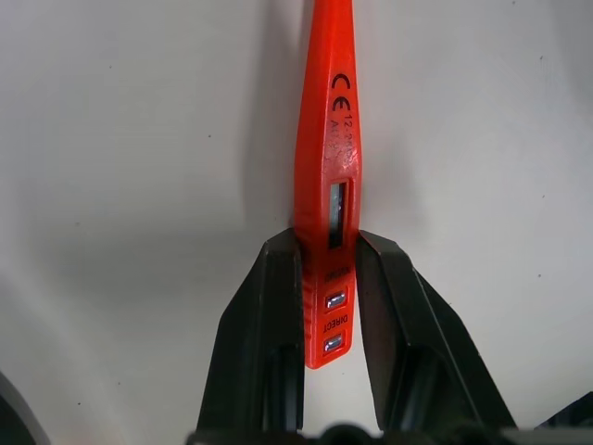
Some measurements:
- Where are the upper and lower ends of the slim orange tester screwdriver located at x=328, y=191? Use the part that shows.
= x=332, y=0 and x=323, y=369
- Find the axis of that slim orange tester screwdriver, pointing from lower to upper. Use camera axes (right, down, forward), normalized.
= (-0.01, -0.94, -0.35)
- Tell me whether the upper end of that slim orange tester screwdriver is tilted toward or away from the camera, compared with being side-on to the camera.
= Toward
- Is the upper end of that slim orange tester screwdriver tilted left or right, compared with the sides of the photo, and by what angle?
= Right by 1 degree
